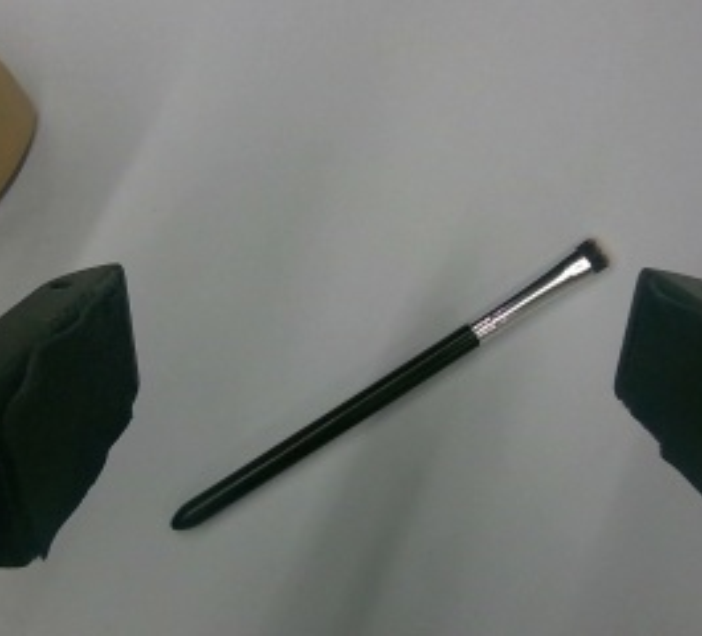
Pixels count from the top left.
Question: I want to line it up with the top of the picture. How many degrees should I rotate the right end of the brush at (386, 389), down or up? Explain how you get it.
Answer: Ends: right (600, 251); left (172, 526)
Result: Turn it 33° down.

